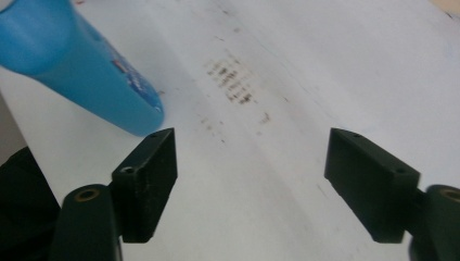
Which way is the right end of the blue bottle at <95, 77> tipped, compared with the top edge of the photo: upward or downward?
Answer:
downward
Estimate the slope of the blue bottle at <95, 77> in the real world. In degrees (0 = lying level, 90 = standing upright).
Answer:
88 deg
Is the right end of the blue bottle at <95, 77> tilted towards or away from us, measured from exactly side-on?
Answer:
away from us
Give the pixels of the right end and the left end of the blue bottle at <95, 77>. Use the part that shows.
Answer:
<159, 125> and <1, 9>
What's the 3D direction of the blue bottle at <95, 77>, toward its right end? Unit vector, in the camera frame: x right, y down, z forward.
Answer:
(0.09, 0.25, 0.96)
